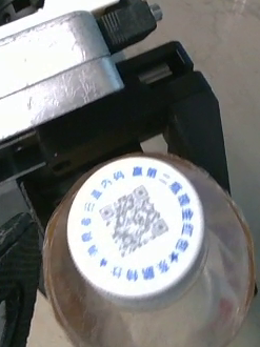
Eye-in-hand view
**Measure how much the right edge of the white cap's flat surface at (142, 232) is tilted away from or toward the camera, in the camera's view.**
3 degrees toward.

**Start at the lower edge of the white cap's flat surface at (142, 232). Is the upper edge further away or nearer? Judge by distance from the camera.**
Further away.

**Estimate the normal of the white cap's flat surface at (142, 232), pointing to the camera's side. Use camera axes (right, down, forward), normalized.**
x=-0.09, y=-0.34, z=-0.94

